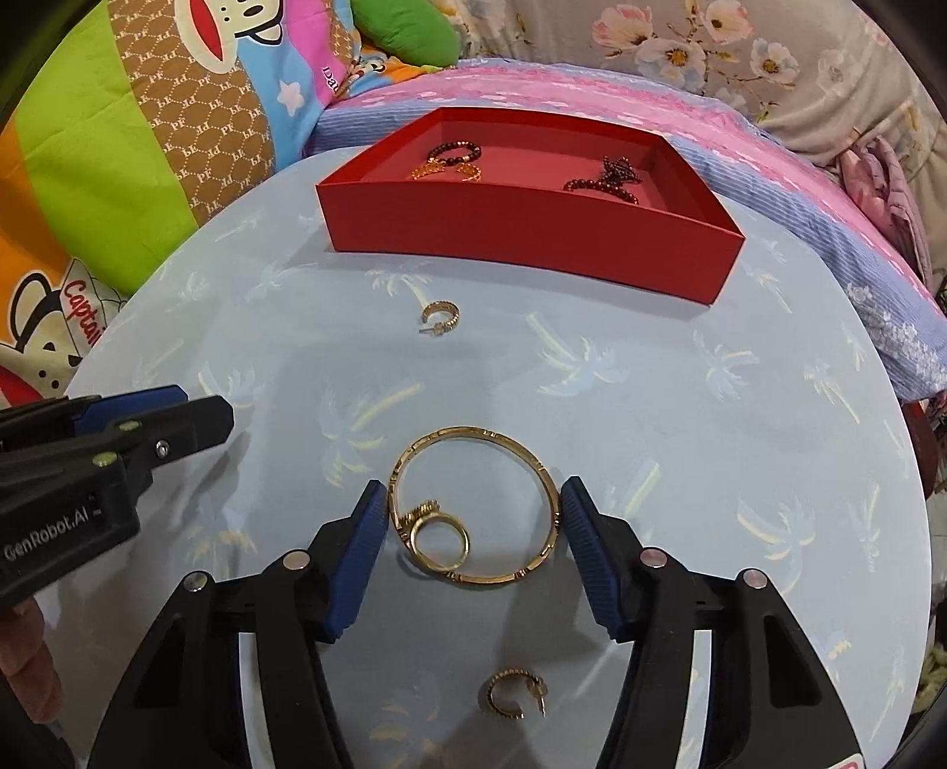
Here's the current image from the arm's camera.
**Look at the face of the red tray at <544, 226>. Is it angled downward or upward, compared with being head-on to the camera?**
Down.

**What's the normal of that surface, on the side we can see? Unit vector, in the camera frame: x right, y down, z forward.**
[-0.22, 0.80, -0.56]

